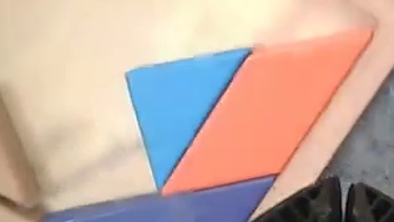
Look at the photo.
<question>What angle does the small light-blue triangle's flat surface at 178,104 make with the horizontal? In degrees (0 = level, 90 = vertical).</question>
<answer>4°</answer>
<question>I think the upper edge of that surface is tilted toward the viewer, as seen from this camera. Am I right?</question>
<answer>yes</answer>
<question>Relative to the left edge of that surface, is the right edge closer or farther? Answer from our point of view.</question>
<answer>closer</answer>
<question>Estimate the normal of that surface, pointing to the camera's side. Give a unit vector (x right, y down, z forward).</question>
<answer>x=-0.25, y=0.16, z=-0.96</answer>
